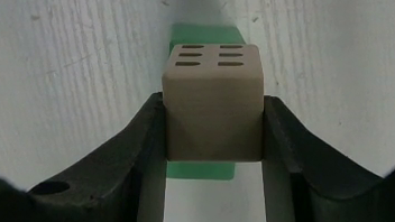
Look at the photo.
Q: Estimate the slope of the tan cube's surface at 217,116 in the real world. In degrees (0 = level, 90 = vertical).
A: 6°
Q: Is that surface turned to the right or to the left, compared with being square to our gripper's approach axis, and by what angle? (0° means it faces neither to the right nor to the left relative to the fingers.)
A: 1° right
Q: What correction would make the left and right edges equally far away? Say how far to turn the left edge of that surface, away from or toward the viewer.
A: 0°
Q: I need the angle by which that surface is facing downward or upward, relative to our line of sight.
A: 19° down
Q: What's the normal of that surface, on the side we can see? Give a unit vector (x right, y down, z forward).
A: x=-0.05, y=0.32, z=-0.95
